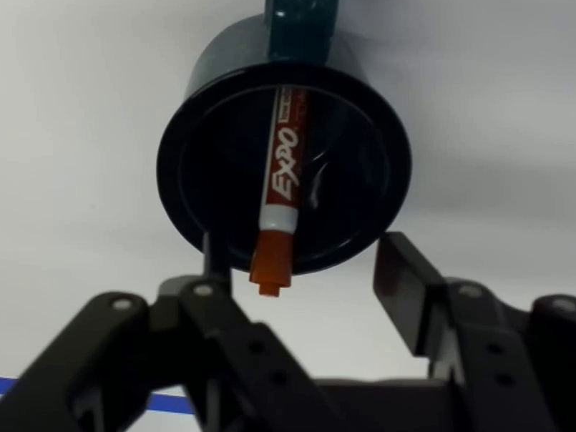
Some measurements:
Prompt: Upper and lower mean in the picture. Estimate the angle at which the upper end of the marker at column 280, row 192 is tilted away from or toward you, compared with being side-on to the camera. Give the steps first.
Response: Ends: upper column 294, row 88; lower column 266, row 295
Axis, lower to upper (right, down, forward): x=0.13, y=-0.97, z=0.19
Result: away from me by 14°

